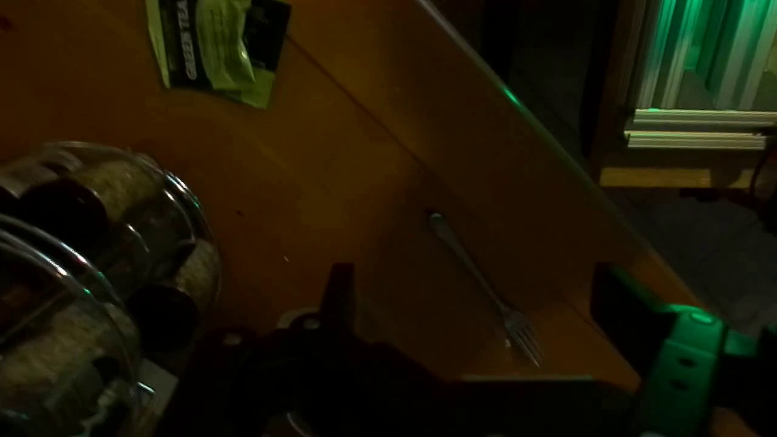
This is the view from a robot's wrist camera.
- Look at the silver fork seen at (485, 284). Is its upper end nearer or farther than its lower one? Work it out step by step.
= Ends: upper (431, 213); lower (544, 362)
Axis, lower to upper (right, down, forward): (-0.60, -0.74, -0.30)
Result: nearer
